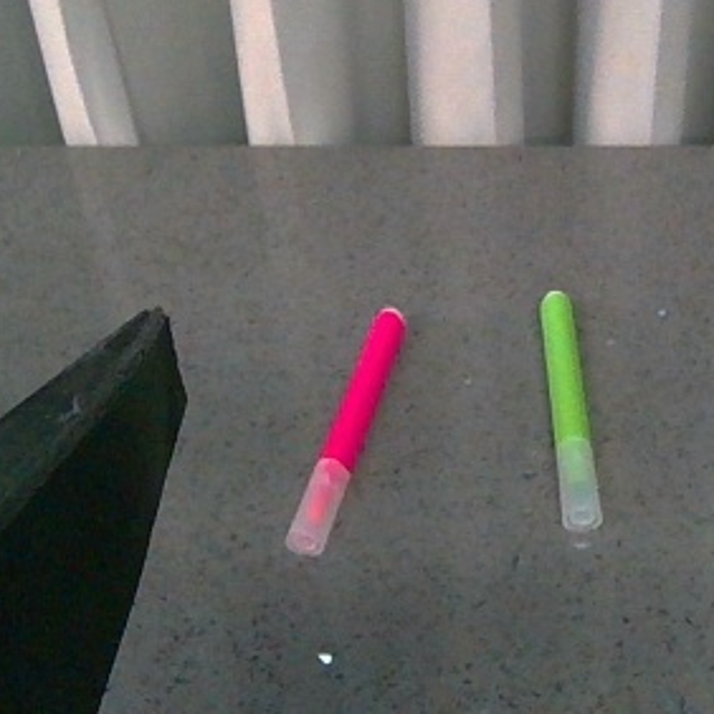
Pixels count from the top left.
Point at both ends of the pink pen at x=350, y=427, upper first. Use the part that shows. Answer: x=396, y=309 and x=301, y=554
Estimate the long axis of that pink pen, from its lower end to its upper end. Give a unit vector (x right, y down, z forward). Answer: [0.28, -0.68, 0.68]
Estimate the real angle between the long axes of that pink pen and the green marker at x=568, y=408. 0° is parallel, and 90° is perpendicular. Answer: 12°
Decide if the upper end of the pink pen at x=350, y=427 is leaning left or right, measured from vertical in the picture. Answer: right
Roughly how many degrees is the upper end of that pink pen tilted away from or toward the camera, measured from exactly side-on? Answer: 40° away from the camera
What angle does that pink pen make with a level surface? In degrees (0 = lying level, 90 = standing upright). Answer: 2°
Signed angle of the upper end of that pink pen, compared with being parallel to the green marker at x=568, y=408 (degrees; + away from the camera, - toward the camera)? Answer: -4
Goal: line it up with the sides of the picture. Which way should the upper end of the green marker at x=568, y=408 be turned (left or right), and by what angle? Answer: turn it 7° right
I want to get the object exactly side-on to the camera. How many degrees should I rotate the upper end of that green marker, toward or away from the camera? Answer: turn it 44° toward the camera
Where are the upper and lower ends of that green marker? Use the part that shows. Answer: x=554, y=292 and x=583, y=531
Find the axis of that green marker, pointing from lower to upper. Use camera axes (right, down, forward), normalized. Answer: [0.08, -0.68, 0.73]
